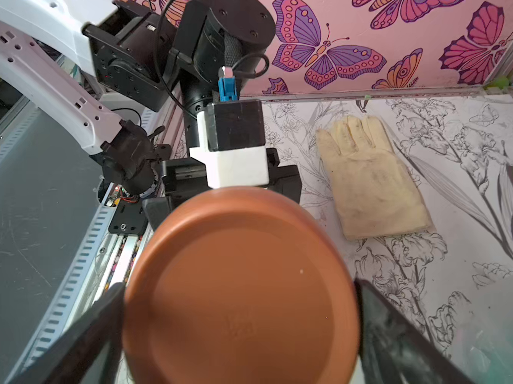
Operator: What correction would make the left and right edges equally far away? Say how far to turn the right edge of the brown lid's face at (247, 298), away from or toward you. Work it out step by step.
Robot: Normal (right, down, forward): x=0.05, y=0.19, z=-0.98
Result: Turn it toward me by 1°
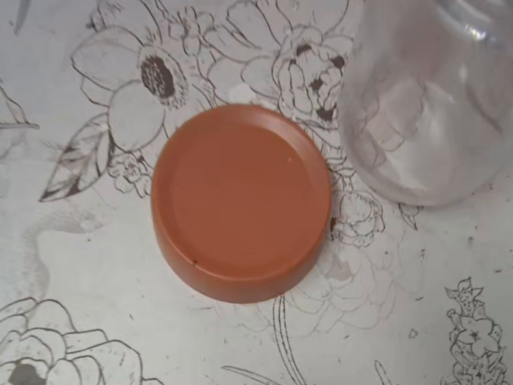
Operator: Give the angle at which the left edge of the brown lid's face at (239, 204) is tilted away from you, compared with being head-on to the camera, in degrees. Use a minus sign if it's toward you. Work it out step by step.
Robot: Normal (right, down, forward): x=0.06, y=-0.49, z=-0.87
Result: -2
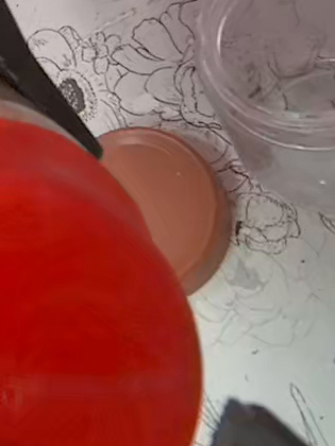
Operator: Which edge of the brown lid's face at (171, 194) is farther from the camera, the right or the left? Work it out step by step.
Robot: Normal (right, down, forward): x=-0.20, y=-0.25, z=-0.95
Result: Left
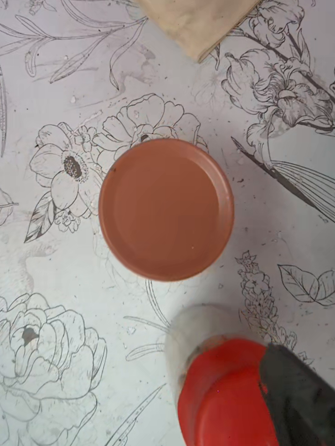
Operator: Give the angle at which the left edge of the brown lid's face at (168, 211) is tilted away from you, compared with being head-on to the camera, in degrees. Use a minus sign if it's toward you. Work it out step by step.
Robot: Normal (right, down, forward): x=0.09, y=-0.05, z=-0.99
Result: -5
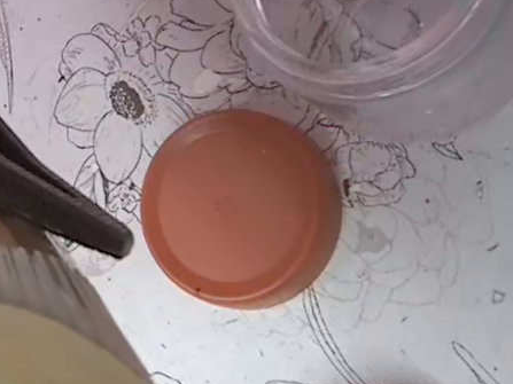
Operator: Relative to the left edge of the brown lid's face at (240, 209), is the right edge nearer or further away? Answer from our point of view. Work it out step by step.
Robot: Normal (right, down, forward): x=-0.30, y=-0.10, z=-0.95
Result: Nearer
